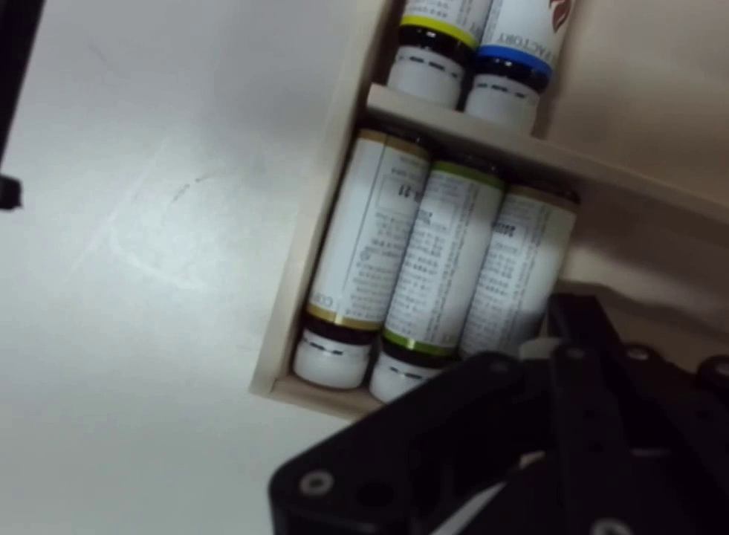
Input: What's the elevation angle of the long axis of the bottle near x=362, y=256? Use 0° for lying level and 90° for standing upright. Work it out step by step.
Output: Ends: upper x=400, y=128; lower x=325, y=386
Axis, lower to upper (right, down, forward): (0.27, -0.95, -0.12)
Up: (-0.12, 0.07, -0.99)
Result: 1 degree
